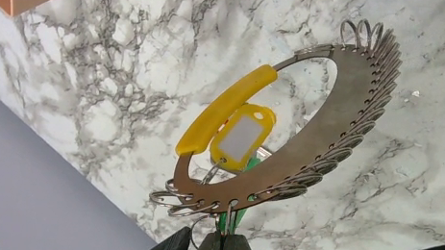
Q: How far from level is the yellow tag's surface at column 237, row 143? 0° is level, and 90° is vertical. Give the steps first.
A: Normal (right, down, forward): x=0.04, y=-0.51, z=-0.86
Up: x=-0.55, y=0.54, z=-0.64
Result: 75°
